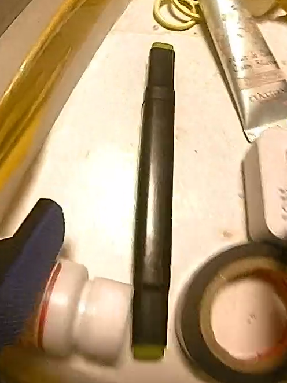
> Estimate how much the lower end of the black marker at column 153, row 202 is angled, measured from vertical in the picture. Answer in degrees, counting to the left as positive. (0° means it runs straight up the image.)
2
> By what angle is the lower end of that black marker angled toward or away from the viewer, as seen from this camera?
18° toward the viewer
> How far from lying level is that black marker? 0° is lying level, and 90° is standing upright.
2°
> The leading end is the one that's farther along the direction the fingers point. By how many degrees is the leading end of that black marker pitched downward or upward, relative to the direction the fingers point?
45° upward
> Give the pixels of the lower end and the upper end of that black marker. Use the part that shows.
column 148, row 360 and column 162, row 43
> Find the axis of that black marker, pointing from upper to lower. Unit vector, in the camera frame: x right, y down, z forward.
x=-0.06, y=0.96, z=-0.28
